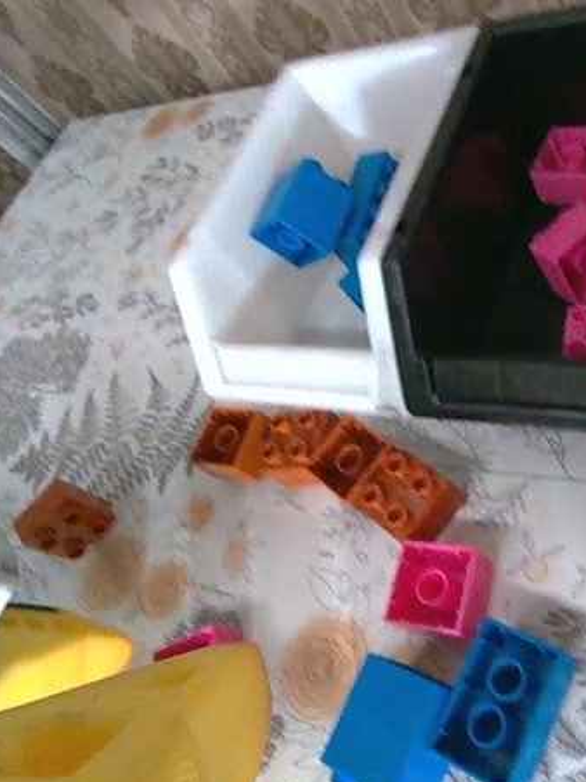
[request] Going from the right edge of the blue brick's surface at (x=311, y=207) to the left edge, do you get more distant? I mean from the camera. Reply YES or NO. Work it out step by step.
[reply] Normal (right, down, forward): (0.47, -0.08, -0.88)
Result: NO
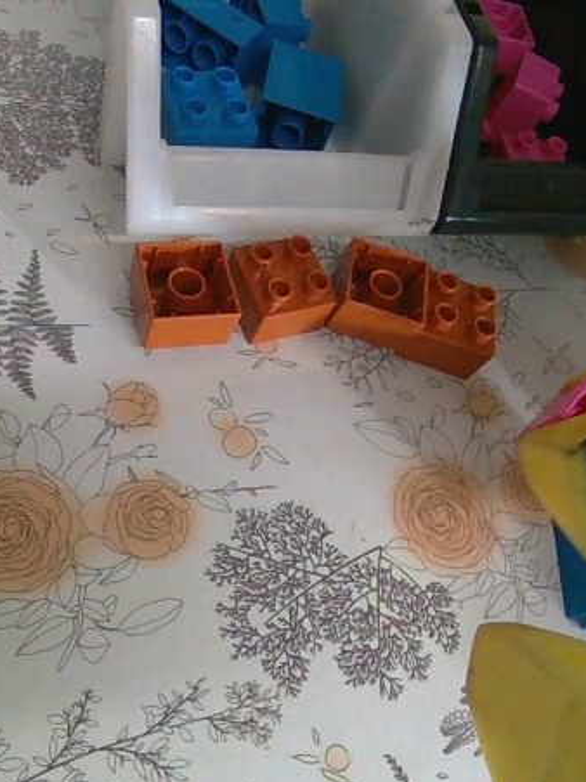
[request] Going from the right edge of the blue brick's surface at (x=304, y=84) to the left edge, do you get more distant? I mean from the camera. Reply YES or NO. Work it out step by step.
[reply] Normal (right, down, forward): (0.34, -0.40, -0.85)
Result: NO
